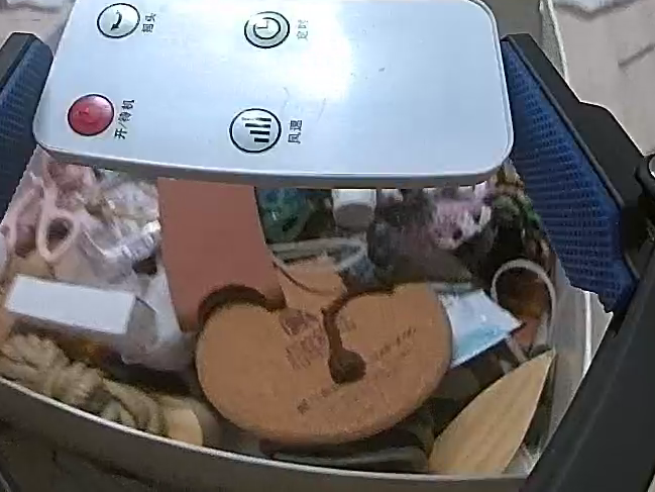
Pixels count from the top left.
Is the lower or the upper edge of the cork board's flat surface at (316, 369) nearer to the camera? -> lower
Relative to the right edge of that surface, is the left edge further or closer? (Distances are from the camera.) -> further
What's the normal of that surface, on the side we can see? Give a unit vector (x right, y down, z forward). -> (-0.15, -0.69, -0.71)
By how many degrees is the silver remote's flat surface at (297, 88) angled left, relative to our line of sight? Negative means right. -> 6
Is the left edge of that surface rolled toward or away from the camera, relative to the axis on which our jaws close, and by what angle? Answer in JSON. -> {"direction": "away", "degrees": 7}
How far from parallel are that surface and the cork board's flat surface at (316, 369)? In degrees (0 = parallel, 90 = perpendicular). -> 29 deg
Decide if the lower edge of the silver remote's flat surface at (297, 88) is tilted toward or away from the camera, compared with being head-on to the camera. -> toward
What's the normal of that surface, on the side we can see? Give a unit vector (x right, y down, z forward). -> (-0.05, -0.26, -0.96)
